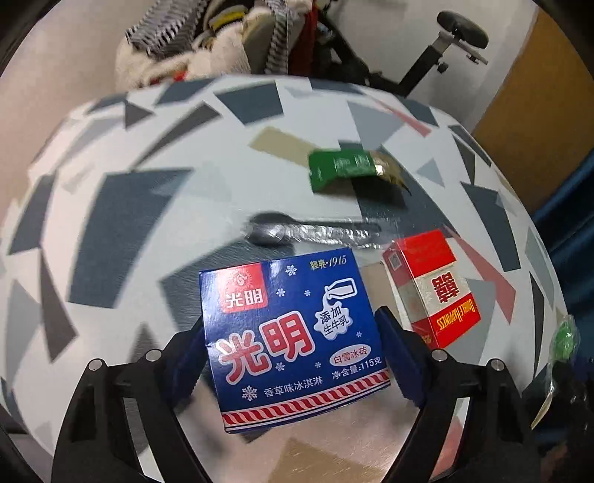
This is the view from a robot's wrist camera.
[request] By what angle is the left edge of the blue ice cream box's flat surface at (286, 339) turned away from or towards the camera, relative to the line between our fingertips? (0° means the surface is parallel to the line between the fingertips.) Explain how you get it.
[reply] Normal (right, down, forward): [0.12, -0.54, -0.83]
Line between the fingertips: [1.00, 0.01, 0.02]
Result: towards by 6 degrees
